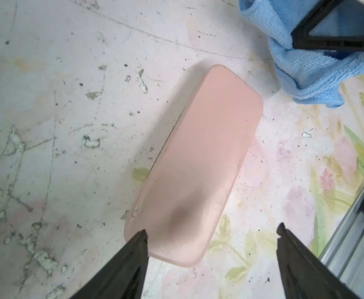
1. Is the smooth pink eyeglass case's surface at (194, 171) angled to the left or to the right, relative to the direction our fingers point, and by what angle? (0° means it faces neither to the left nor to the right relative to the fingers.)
To the right by 25°.
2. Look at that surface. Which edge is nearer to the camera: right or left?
The left edge.
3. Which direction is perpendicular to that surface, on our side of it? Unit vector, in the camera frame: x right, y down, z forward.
x=0.20, y=-0.05, z=-0.98
